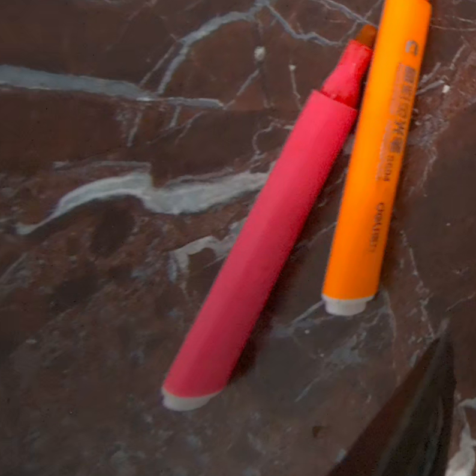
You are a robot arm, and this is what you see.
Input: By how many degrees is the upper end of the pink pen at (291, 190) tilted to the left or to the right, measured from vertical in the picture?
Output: to the right by 27°
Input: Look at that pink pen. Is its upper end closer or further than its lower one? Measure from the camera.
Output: closer
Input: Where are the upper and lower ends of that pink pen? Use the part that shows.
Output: (374, 27) and (180, 411)
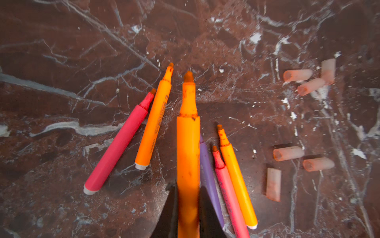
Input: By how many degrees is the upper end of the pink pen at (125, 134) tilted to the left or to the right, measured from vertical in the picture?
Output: to the right by 33°
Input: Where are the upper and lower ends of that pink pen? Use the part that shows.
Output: (154, 88) and (87, 194)
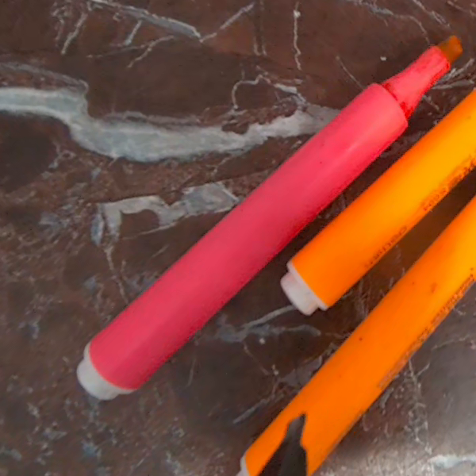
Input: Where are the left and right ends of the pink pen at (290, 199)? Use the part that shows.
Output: (88, 392) and (457, 40)
